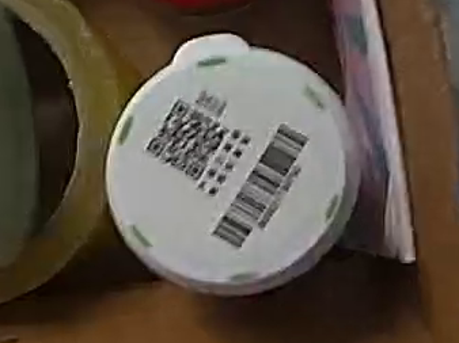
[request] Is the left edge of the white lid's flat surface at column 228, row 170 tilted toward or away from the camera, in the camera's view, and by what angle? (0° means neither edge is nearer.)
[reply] toward by 1 degree
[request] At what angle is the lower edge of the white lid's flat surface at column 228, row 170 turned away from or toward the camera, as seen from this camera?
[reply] away by 3 degrees
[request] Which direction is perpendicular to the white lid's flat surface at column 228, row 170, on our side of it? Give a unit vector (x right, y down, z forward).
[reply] [0.02, 0.05, -1.00]
